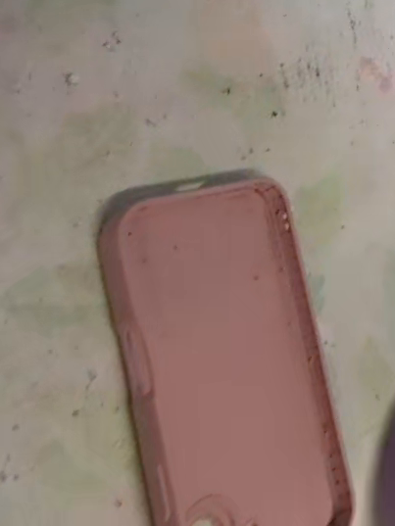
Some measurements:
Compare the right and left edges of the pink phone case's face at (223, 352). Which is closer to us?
left

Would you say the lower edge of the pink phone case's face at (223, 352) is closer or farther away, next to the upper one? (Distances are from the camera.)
closer

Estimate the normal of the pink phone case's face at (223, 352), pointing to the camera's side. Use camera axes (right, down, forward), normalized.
[0.63, -0.20, -0.75]

